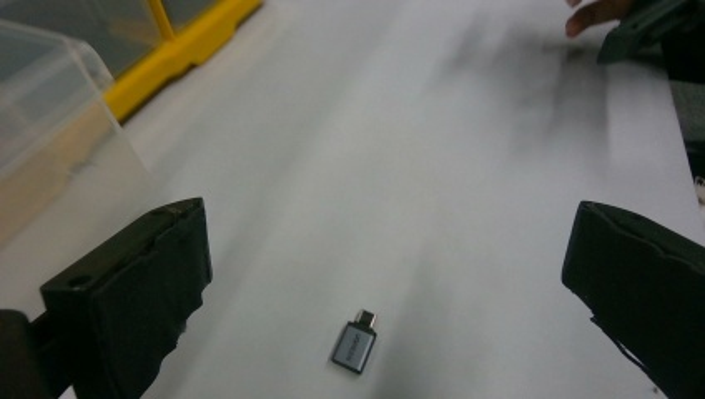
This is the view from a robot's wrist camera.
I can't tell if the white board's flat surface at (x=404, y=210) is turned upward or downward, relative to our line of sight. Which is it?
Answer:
Upward
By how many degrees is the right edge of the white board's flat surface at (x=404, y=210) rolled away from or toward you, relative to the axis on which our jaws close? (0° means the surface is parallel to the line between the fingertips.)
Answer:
1 degree away from me
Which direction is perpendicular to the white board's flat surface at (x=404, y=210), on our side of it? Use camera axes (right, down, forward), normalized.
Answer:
[0.02, -0.60, -0.80]
